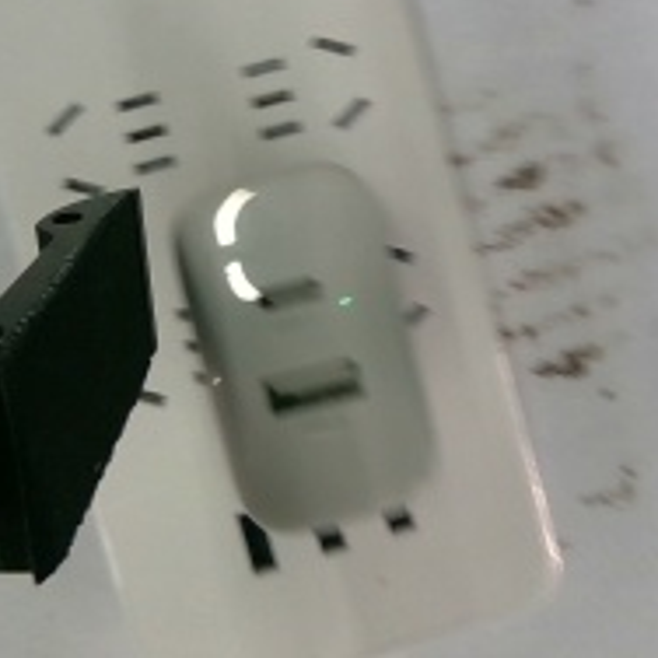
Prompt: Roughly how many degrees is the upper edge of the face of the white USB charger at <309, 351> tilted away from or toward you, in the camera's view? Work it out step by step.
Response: Normal (right, down, forward): x=0.05, y=0.11, z=-0.99
Result: Toward me by 8 degrees.

